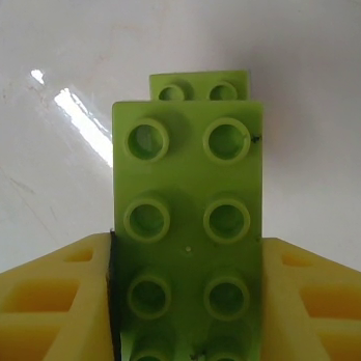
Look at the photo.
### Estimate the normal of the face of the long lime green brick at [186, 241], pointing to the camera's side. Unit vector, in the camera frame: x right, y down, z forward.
(-0.04, 0.19, -0.98)

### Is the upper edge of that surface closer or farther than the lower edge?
closer

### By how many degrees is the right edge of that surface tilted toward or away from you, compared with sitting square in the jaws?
toward me by 2°

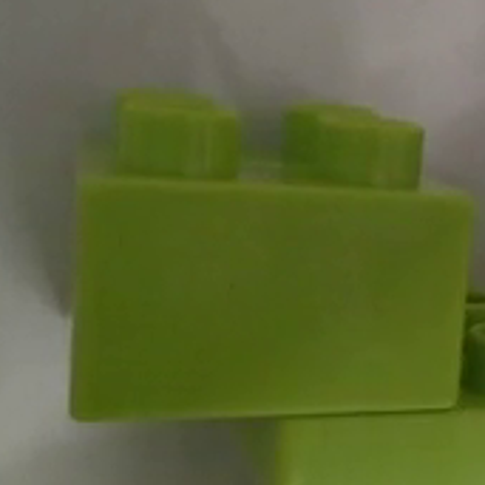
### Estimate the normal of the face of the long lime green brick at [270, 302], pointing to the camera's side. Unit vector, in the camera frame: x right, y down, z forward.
(0.13, 0.18, -0.97)

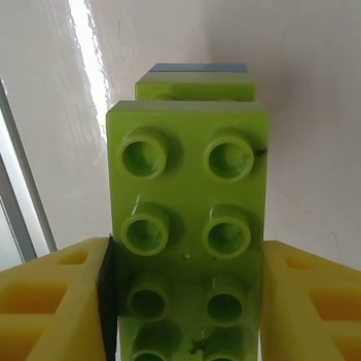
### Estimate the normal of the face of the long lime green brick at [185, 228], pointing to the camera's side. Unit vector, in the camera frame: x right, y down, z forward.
(-0.07, 0.32, -0.94)

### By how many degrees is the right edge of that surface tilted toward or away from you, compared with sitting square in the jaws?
toward me by 3°

